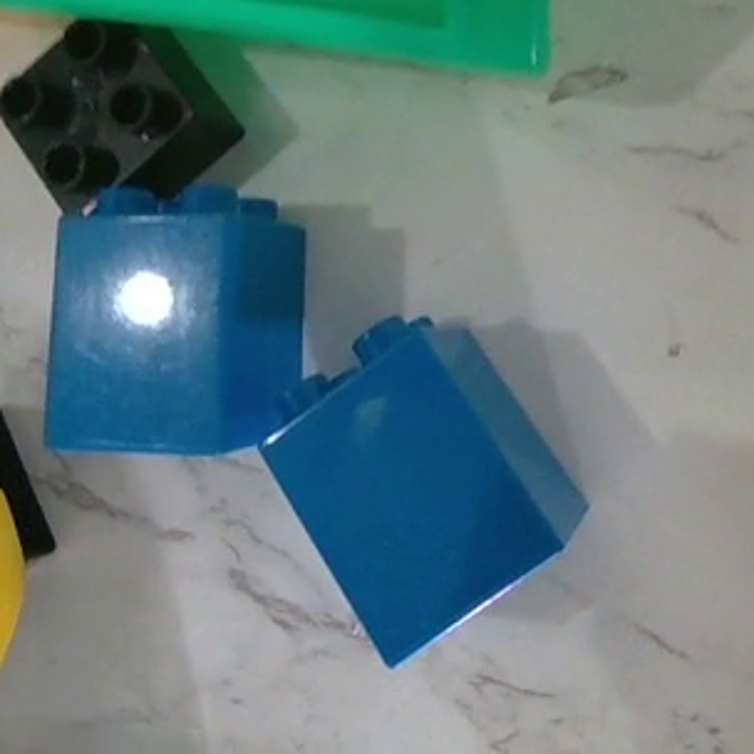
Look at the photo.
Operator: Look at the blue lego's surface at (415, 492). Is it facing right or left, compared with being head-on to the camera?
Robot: Left.
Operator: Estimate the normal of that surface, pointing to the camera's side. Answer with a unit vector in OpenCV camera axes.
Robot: [-0.32, 0.05, -0.95]
